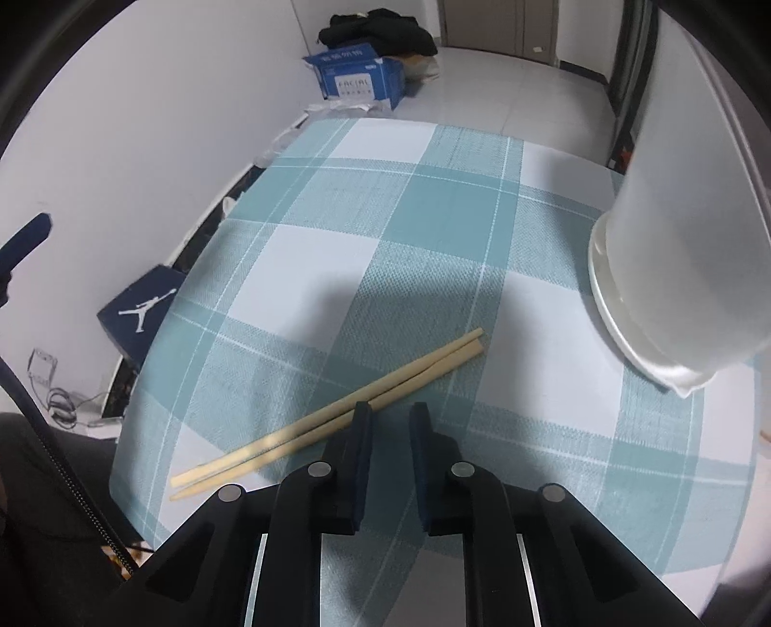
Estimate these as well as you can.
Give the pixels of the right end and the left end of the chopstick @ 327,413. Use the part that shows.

482,329 and 171,486

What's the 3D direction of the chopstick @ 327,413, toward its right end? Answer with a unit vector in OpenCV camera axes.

[0.88, -0.47, 0.06]

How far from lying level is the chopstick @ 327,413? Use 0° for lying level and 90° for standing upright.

0°

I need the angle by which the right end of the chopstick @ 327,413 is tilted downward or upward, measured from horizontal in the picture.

up by 27°

